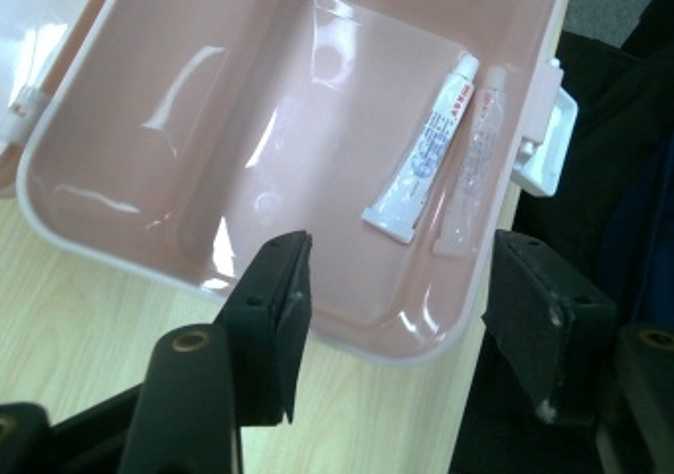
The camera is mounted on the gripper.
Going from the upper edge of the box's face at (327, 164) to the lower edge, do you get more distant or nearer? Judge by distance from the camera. nearer
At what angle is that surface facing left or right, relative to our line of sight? right by 1 deg
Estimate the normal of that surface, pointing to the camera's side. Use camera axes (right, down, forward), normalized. [0.04, -0.14, -0.99]
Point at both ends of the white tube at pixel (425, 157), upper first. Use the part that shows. (468, 74) and (386, 233)
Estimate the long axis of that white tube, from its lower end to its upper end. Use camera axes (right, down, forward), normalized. [0.47, -0.88, 0.06]
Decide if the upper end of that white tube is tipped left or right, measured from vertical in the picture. right
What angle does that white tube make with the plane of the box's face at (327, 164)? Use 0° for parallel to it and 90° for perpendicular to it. 5 deg
